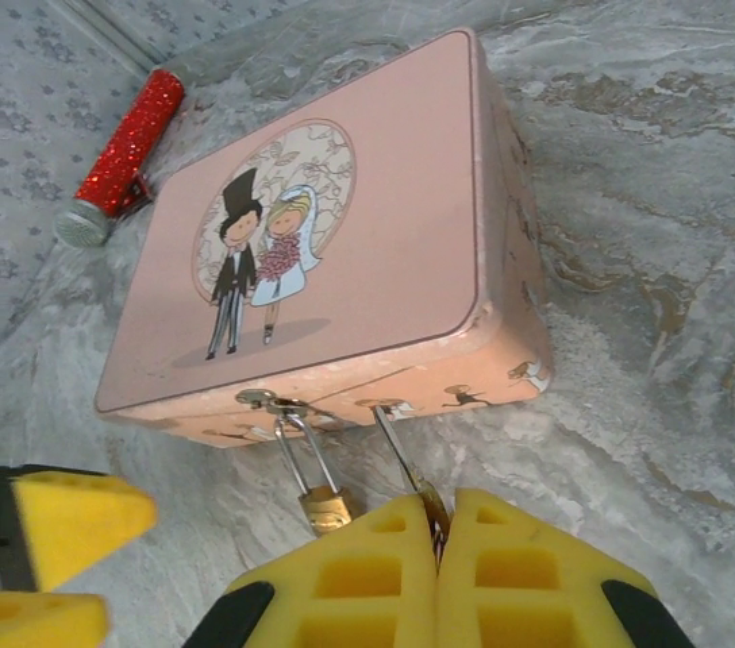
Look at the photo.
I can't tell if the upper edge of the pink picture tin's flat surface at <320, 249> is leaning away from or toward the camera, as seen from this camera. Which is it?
Away.

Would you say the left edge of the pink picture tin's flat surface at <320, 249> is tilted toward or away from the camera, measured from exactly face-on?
Away.

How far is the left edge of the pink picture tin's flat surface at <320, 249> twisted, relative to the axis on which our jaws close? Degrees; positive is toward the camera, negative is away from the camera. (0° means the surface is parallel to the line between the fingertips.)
-31

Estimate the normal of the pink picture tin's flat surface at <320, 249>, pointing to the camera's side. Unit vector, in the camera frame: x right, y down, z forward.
[-0.61, -0.37, -0.70]

